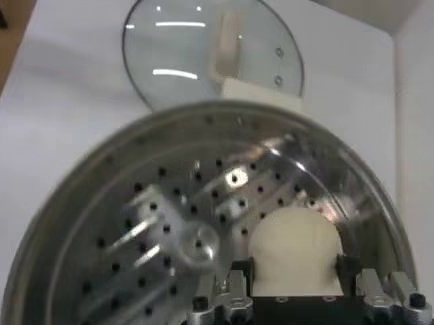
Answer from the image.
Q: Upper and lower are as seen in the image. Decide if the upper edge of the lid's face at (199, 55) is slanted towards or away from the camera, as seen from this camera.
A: away from the camera
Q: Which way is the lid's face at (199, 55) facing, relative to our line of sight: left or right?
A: right
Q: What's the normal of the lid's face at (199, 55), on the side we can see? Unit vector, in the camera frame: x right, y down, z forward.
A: (0.16, -0.34, -0.93)
